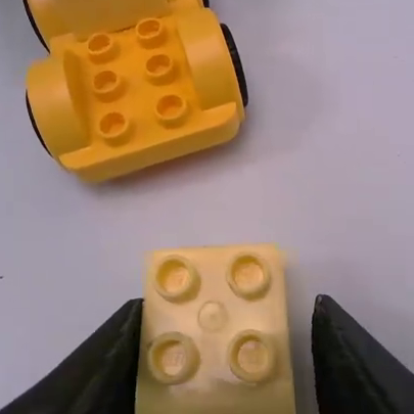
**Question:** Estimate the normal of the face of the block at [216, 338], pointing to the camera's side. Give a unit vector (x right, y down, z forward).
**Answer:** [-0.08, -0.38, -0.92]

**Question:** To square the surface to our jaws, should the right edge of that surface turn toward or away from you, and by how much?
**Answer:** turn it away from me by 1°

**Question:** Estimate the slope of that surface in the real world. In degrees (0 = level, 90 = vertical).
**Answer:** 6°

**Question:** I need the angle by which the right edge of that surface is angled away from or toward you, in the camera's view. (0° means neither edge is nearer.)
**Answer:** toward me by 3°

